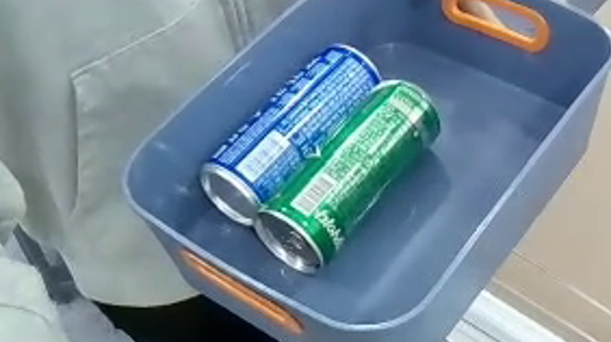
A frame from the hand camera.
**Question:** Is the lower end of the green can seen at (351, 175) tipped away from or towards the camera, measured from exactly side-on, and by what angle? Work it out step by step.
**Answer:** Ends: lower (277, 257); upper (426, 94)
Axis, upper to lower (right, down, forward): [-0.59, 0.65, -0.47]
Result: 31° towards

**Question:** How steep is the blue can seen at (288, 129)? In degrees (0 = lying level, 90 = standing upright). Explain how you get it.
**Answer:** Ends: left (213, 203); right (364, 57)
Axis, right to left (right, down, forward): [-0.62, 0.65, -0.44]
Up: [-0.13, -0.64, -0.76]
Result: 0°

